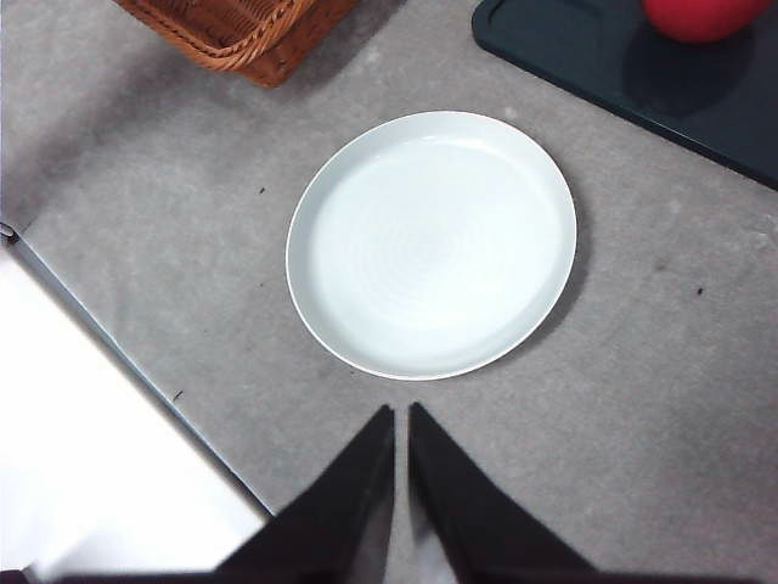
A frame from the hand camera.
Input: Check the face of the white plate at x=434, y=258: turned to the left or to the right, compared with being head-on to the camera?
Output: To the left
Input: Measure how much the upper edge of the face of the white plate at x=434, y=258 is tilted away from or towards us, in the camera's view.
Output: Away from us by 23 deg
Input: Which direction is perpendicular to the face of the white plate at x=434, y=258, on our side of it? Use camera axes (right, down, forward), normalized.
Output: [-0.26, -0.34, -0.90]
